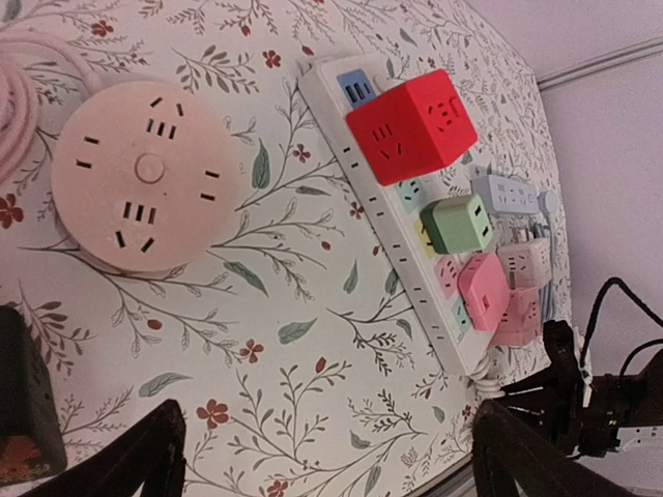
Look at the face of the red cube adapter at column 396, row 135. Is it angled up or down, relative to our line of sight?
Down.

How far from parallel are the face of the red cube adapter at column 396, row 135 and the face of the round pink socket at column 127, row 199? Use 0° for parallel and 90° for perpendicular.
89 deg.

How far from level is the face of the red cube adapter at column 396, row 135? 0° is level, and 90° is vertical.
89 deg.

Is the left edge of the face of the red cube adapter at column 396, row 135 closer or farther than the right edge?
Farther.

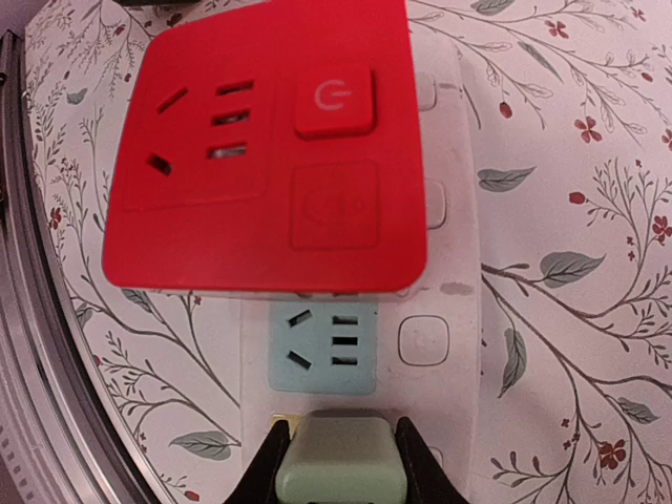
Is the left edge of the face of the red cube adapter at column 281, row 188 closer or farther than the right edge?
Farther.

